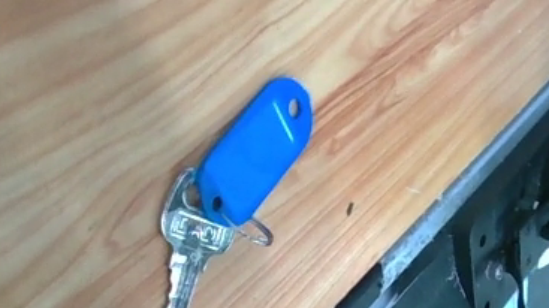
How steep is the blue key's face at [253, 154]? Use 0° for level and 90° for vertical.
5 degrees
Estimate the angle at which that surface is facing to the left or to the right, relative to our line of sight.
44 degrees right
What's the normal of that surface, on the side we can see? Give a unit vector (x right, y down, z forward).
[0.71, 0.03, -0.70]
